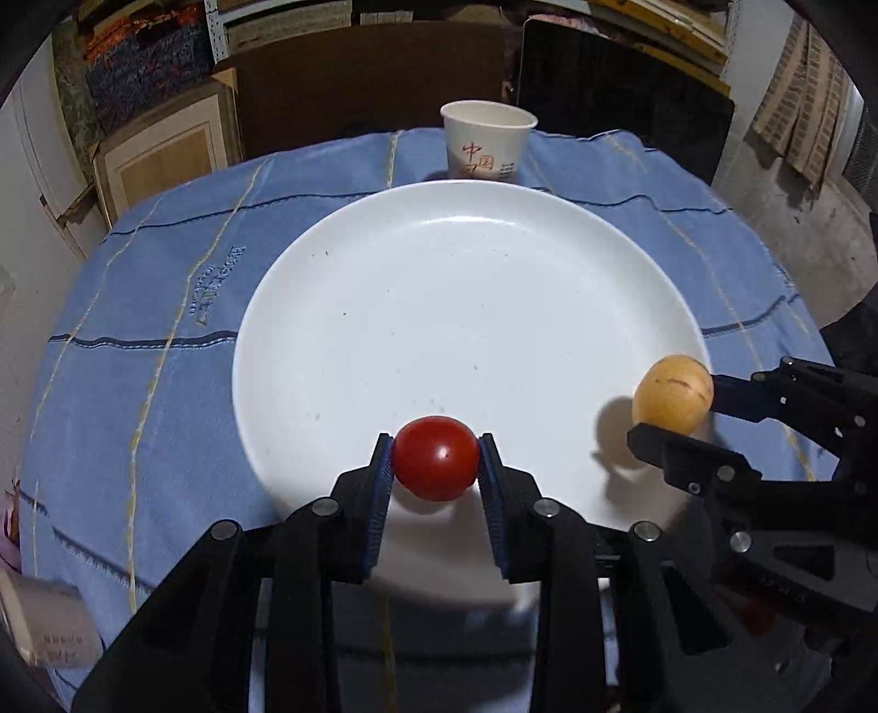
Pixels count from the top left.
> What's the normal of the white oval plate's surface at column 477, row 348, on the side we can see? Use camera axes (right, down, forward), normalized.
x=0.04, y=-0.52, z=-0.86
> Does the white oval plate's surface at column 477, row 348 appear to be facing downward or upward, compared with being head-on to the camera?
up
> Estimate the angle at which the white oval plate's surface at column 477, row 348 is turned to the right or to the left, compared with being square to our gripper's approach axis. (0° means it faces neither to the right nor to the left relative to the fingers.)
1° right
